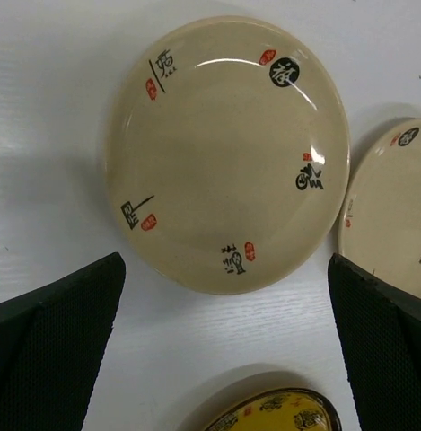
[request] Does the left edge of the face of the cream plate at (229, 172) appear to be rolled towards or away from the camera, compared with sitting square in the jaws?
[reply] towards
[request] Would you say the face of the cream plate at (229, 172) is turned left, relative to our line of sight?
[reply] nope
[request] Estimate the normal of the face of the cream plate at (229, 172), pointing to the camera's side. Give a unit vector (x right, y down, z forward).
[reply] x=0.38, y=0.17, z=-0.91
